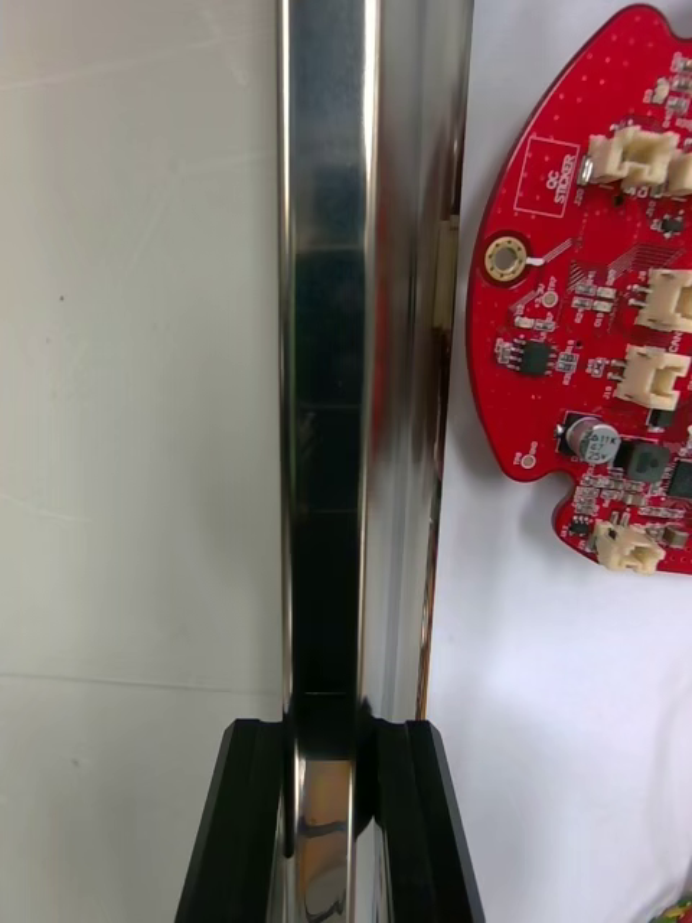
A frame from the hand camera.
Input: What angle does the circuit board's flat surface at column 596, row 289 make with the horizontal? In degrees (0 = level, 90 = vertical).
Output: 7 degrees
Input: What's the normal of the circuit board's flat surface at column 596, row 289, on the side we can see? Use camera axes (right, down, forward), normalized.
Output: (-0.01, 0.33, -0.95)
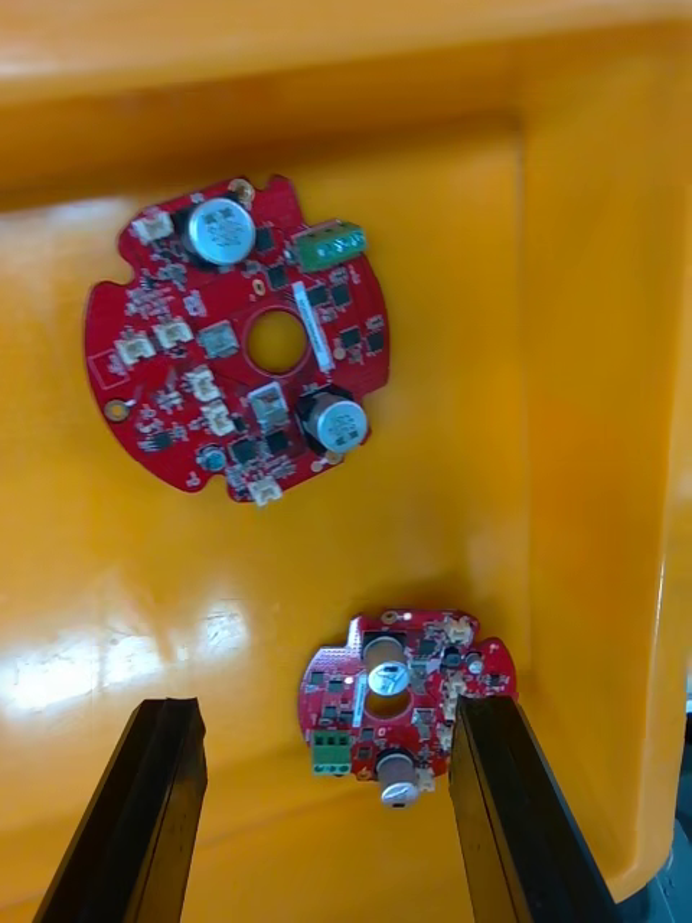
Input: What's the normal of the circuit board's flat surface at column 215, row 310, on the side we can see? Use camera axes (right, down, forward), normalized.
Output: (0.40, 0.30, -0.86)
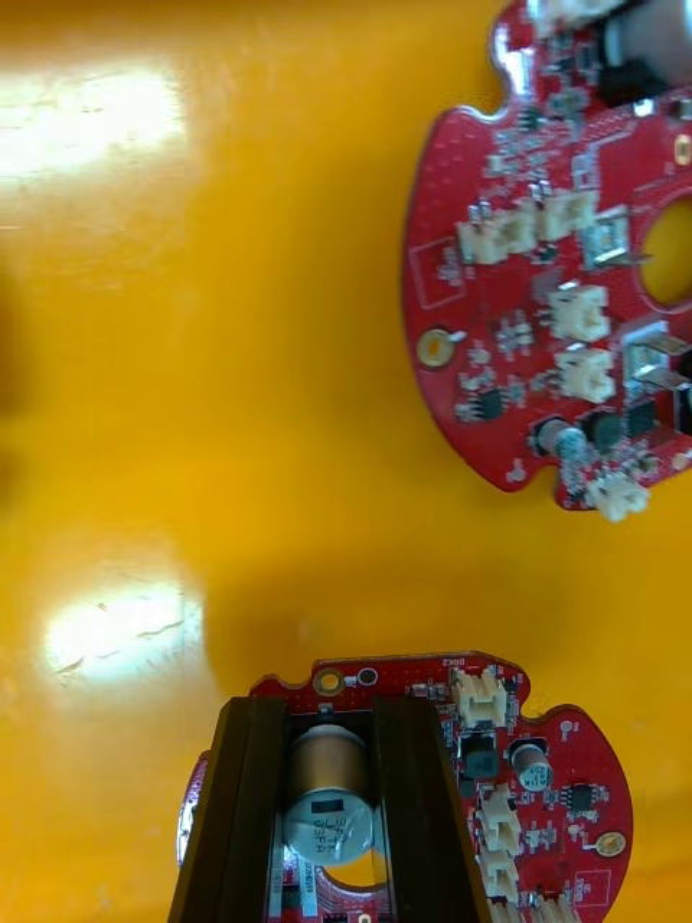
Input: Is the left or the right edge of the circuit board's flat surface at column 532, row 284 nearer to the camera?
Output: left
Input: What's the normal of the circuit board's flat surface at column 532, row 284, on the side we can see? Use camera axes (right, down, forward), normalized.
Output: (0.30, 0.36, -0.88)
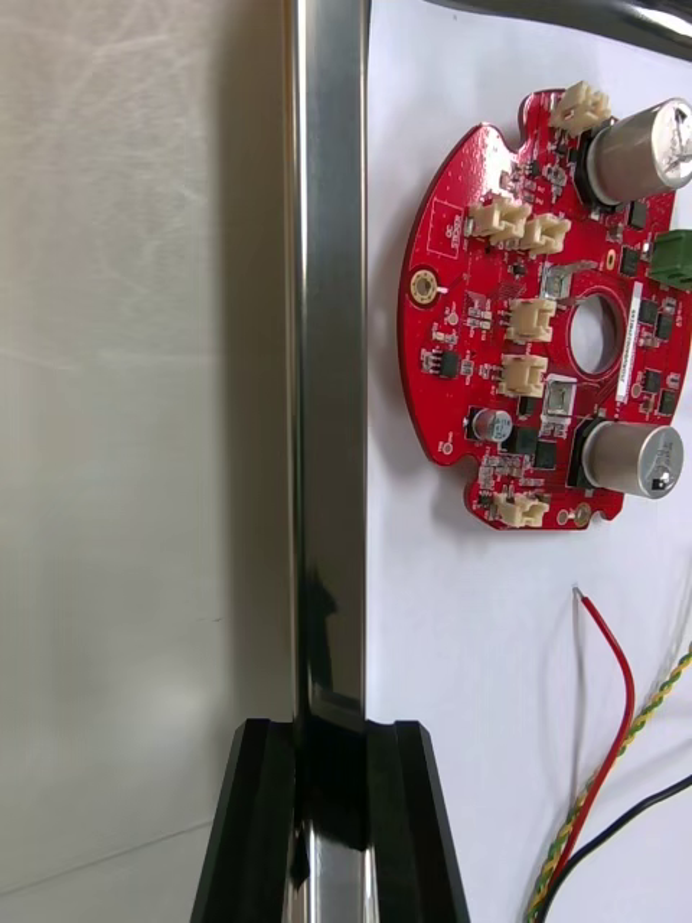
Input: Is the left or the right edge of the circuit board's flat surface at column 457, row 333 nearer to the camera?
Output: left
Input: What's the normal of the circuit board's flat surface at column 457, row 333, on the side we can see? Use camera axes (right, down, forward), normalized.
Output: (0.44, 0.14, -0.89)
